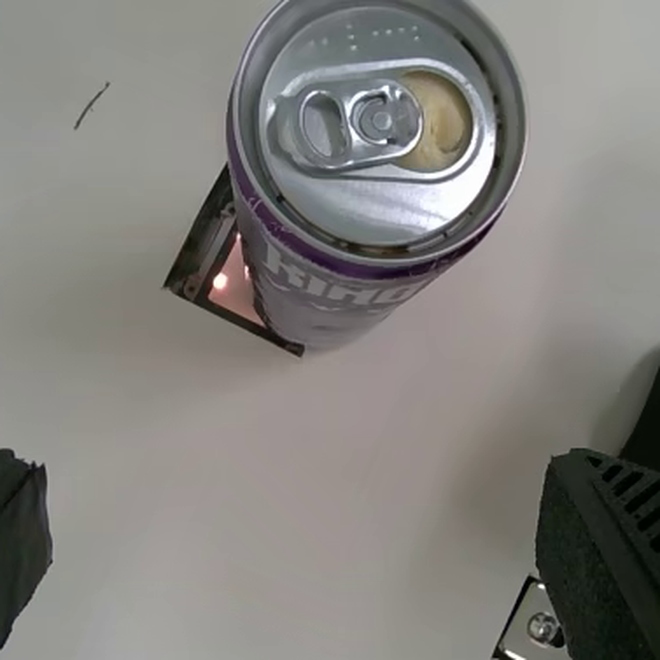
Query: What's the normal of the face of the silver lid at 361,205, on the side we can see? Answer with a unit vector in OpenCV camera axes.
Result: (0.14, -0.07, -0.99)
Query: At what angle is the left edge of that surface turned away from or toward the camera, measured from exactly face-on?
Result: Toward by 11°.
